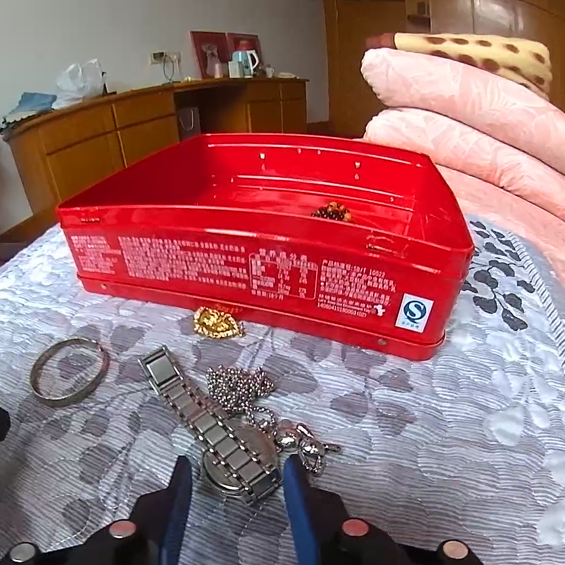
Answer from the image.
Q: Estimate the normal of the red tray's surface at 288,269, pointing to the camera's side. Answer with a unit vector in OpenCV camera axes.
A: (-0.29, 0.53, -0.80)
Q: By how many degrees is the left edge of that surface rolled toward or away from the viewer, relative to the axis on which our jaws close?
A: 22° away
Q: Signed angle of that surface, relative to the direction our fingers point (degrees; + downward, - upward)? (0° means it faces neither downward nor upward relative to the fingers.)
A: 36
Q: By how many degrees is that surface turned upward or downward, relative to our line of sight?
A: 31° down
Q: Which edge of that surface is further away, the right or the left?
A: left
